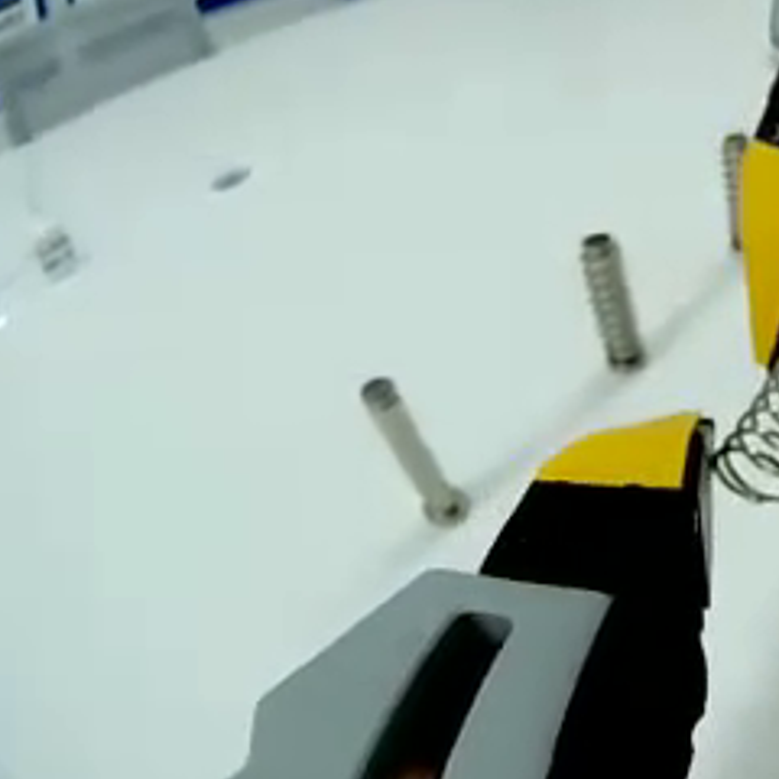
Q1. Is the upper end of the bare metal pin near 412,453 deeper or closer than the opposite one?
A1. closer

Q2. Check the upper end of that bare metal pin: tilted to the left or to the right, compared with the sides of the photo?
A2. to the left

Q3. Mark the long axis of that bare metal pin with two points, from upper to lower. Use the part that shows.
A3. 371,380 and 457,523

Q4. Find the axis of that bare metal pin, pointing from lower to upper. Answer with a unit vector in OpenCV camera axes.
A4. [-0.35, -0.71, -0.61]

